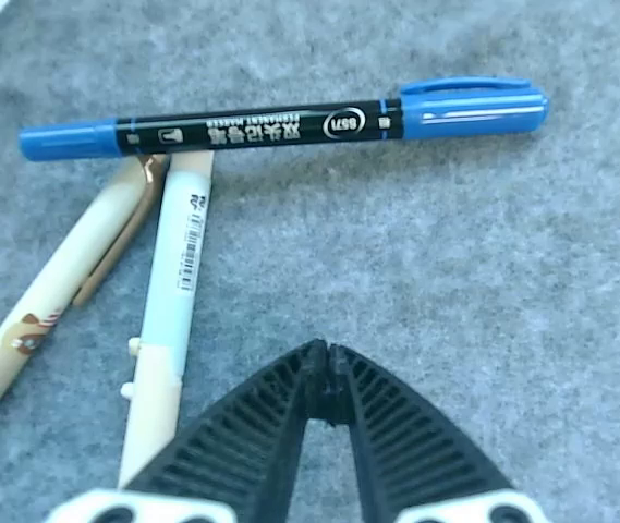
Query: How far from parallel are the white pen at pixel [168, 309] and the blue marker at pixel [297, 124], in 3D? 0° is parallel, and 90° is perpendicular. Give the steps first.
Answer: Ends: upper [196, 148]; lower [138, 486]
Axis, lower to upper (right, down, forward): [0.13, -0.98, 0.13]
Other ends: right [547, 101]; left [22, 148]
Other axis, left to right: [0.99, -0.10, -0.06]
Result: 77 degrees.
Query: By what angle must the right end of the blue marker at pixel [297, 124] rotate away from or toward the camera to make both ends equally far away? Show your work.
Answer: Ends: right [547, 101]; left [22, 148]
Axis, left to right (right, down, forward): [0.99, -0.10, -0.06]
Result: Turn it 4 degrees away from the camera.
